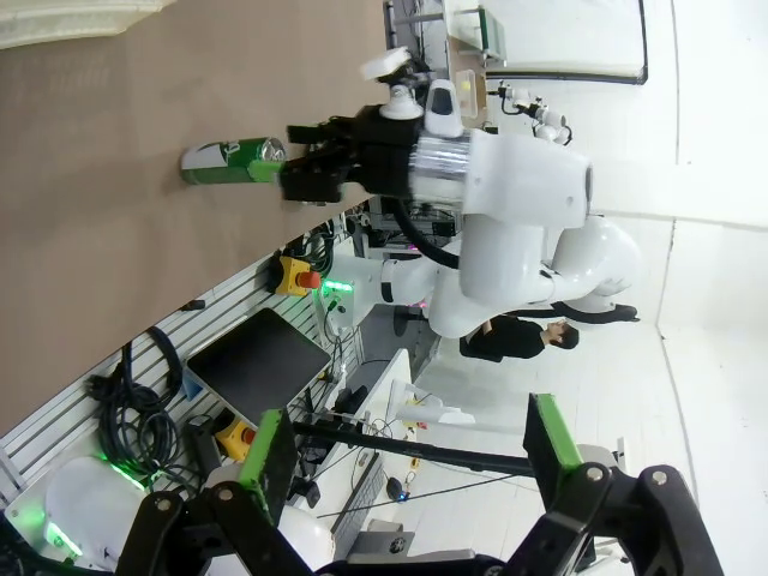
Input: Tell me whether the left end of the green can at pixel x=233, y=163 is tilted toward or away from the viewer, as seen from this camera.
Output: away from the viewer
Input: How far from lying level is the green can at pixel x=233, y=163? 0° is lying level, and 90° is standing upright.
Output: 89°
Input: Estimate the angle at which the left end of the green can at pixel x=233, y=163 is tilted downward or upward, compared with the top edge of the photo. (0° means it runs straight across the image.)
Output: 5° downward
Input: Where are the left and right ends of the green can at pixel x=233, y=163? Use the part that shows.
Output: x=181, y=168 and x=285, y=159
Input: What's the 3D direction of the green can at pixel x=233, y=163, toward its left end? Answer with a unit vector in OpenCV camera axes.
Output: x=-0.93, y=-0.10, z=0.36
